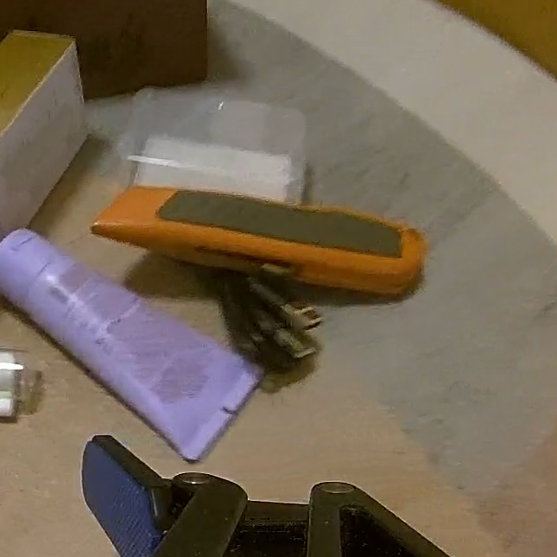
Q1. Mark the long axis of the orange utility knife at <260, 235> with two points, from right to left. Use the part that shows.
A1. <423, 265> and <94, 209>

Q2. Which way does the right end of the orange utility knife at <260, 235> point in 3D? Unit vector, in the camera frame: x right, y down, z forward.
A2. x=0.95, y=0.15, z=0.28

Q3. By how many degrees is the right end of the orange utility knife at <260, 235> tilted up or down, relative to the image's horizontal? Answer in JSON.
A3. {"direction": "down", "degrees": 10}

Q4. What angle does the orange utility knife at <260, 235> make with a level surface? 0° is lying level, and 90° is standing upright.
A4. 9°

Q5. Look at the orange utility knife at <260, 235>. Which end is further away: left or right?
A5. right

